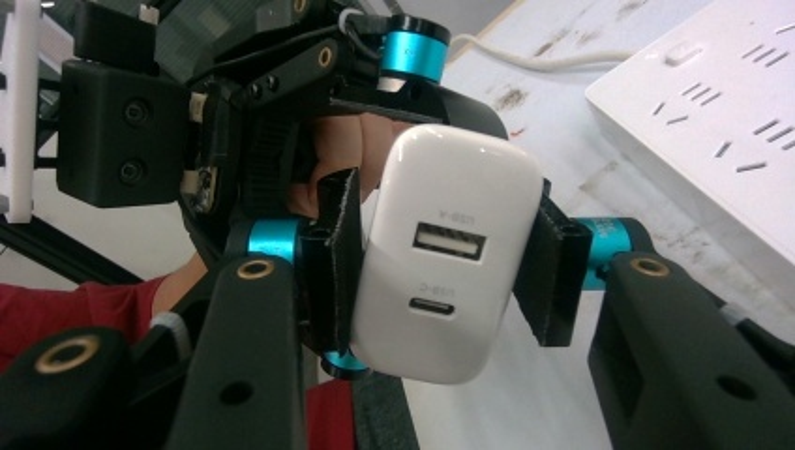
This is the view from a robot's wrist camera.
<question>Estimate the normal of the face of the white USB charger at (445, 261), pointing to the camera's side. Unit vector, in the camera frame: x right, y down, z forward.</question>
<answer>x=-0.01, y=0.19, z=-0.98</answer>
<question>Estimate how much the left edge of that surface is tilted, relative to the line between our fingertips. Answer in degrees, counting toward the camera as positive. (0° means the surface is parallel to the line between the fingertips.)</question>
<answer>-1</answer>
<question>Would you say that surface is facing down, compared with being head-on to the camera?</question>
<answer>Yes.</answer>
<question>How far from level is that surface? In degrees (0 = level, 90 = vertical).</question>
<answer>69 degrees.</answer>
